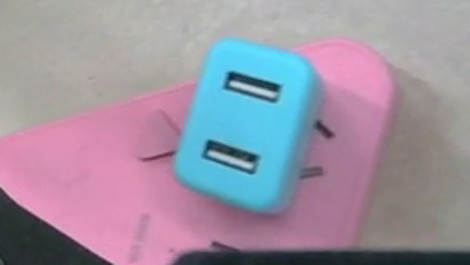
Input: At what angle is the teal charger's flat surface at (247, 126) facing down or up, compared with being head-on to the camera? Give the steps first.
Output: Normal (right, down, forward): [-0.14, -0.06, -0.99]
Result: up by 4 deg
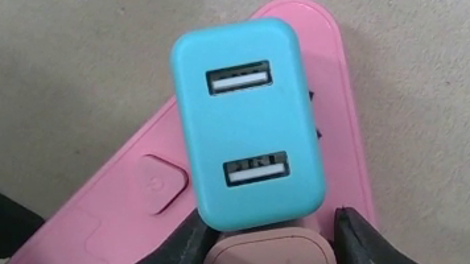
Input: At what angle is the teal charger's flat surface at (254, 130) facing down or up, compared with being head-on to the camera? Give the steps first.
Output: Normal (right, down, forward): [-0.12, 0.04, -0.99]
Result: down by 2 deg
